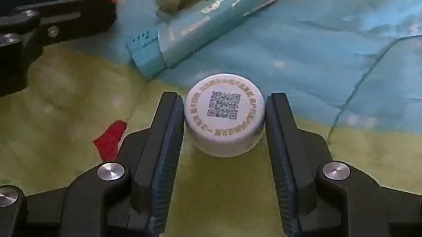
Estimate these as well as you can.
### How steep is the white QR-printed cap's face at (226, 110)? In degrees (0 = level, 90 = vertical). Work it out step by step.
Normal (right, down, forward): [-0.13, -0.40, -0.91]
Up: [-0.18, -0.42, -0.89]
Result: 3°.

